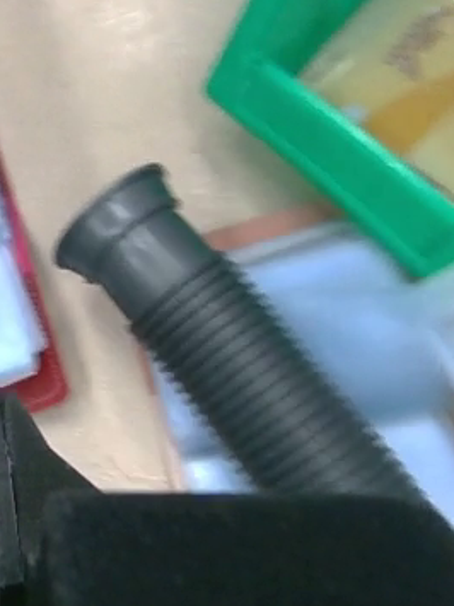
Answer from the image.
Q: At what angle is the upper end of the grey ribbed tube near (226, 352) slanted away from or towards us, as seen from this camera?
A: Away from us by 5 degrees
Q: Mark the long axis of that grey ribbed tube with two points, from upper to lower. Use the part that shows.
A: (93, 201) and (381, 529)
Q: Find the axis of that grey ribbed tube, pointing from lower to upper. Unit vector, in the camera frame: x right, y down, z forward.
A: x=-0.65, y=-0.75, z=0.13
